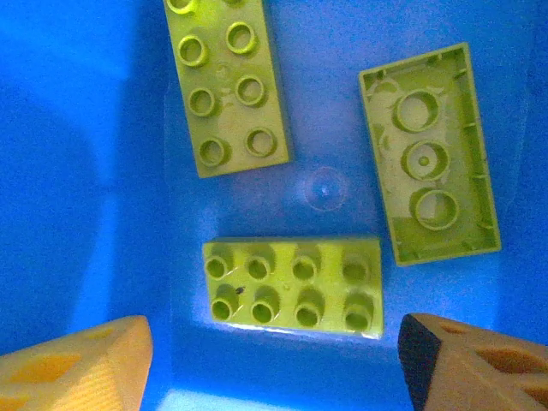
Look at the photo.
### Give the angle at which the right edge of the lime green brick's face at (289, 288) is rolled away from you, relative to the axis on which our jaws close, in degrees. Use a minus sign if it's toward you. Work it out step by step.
Normal (right, down, forward): (-0.22, 0.13, -0.97)
Line between the fingertips: (1.00, -0.01, 0.00)
Result: -13

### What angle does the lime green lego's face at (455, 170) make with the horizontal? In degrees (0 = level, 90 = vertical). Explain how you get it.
Normal (right, down, forward): (-0.17, 0.12, -0.98)
Up: (-0.20, 0.13, -0.97)
Result: 2 degrees

